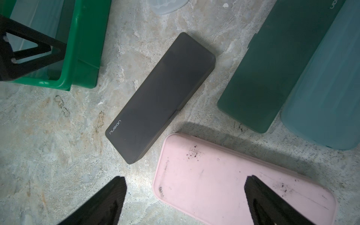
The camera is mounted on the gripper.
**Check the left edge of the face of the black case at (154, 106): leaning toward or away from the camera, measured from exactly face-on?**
Away from the camera

